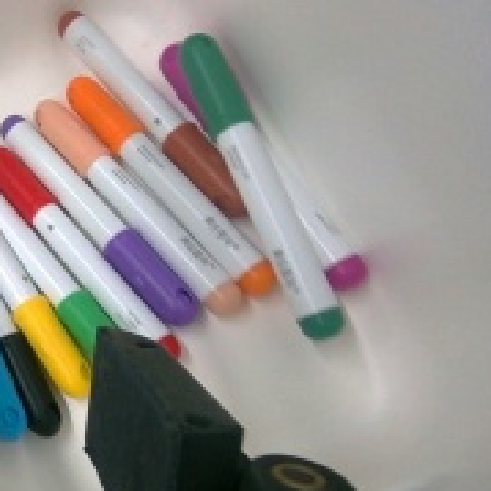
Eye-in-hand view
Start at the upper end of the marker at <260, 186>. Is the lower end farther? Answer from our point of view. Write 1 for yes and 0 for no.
0
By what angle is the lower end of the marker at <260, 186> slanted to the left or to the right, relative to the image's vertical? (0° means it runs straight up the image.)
right by 24°
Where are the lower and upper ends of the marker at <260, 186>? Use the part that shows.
<326, 337> and <194, 35>
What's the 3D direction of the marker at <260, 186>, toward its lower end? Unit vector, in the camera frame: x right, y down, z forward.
x=0.37, y=0.91, z=-0.17
